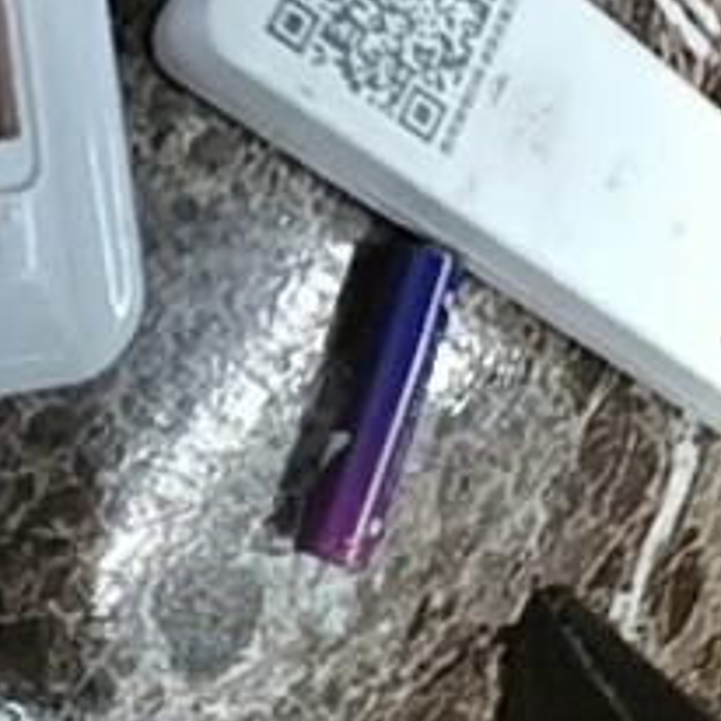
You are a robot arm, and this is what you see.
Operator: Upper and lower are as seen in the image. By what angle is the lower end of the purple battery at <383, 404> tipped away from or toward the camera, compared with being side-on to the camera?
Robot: 0°
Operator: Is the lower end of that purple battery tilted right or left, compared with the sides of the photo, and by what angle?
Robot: Left by 17°
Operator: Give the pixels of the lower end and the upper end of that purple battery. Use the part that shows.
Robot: <333, 561> and <429, 246>
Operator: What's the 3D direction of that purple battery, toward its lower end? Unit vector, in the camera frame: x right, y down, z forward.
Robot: [-0.28, 0.96, -0.04]
